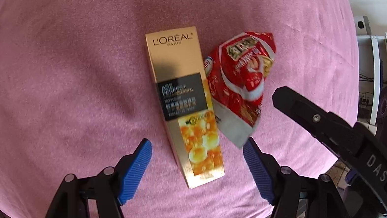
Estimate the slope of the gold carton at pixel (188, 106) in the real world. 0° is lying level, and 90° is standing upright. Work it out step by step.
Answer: Ends: upper (173, 27); lower (204, 185)
Axis, lower to upper (right, down, forward): x=-0.18, y=-0.94, z=-0.28
Up: x=0.27, y=0.19, z=-0.95
Result: 2°
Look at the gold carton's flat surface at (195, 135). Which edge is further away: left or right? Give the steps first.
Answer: Normal (right, down, forward): x=0.28, y=0.20, z=-0.94
Result: right
